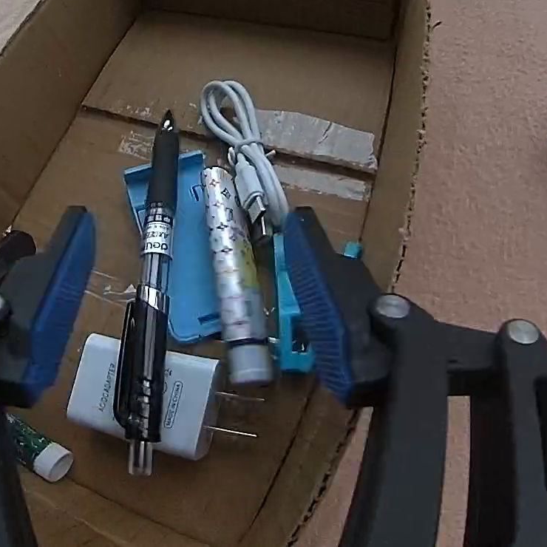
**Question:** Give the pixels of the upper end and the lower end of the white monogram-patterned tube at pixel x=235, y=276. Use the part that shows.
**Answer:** x=215, y=166 and x=254, y=385

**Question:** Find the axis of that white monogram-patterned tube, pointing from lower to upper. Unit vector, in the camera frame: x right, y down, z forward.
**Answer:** (-0.21, -0.93, 0.31)

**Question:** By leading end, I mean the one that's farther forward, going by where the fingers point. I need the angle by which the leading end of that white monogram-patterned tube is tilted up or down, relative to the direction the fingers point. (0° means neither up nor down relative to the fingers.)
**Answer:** Up by 33°

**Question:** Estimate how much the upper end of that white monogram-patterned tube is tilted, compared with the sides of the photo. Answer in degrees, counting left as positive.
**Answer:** 10

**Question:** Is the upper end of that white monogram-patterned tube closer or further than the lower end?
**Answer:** Further

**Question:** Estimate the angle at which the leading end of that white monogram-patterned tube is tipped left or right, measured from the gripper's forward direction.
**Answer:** Left by 8°

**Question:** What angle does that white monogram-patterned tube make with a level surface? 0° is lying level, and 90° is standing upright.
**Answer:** 2°

